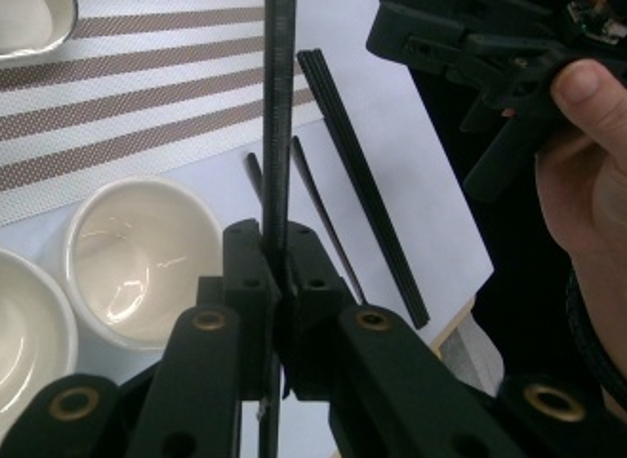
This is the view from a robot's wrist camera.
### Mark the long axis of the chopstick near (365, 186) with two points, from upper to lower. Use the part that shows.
(307, 48) and (423, 326)

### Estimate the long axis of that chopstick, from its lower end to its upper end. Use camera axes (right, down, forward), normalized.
[-0.38, -0.91, -0.13]

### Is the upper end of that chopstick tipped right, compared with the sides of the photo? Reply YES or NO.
NO

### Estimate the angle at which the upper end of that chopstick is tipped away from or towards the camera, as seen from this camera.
6° towards.

